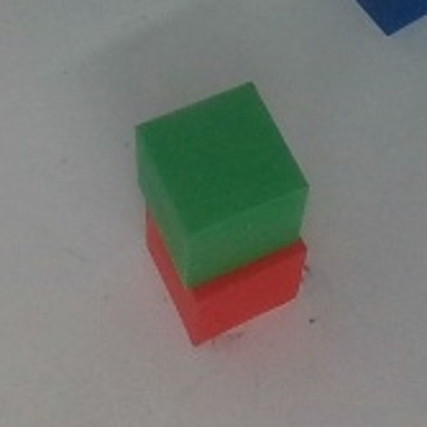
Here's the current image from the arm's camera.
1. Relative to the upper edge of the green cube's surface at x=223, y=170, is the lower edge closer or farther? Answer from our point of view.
Closer.
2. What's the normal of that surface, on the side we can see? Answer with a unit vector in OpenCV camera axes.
[0.02, -0.37, -0.93]
